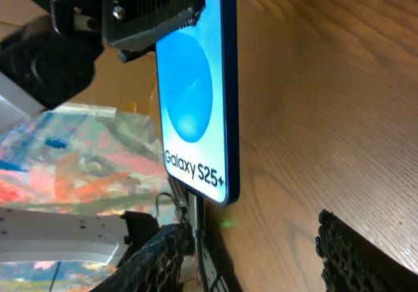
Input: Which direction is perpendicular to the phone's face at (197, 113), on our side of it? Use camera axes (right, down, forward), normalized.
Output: x=-0.85, y=0.17, z=-0.50
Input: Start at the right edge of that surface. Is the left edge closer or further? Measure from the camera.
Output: further
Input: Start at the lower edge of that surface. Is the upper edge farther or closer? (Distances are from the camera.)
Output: closer
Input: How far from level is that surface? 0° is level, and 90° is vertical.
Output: 12 degrees
